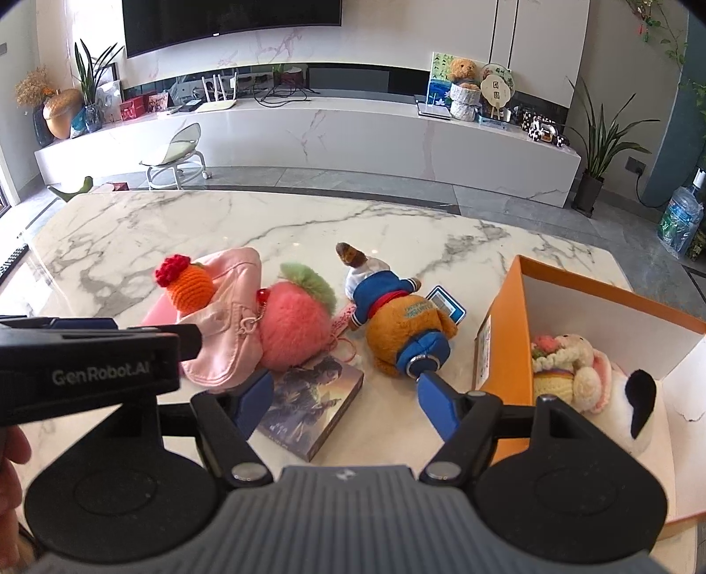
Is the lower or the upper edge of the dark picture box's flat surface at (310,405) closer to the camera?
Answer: Lower.
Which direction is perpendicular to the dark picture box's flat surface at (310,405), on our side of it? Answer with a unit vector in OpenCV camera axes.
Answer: x=0.05, y=-0.70, z=-0.71
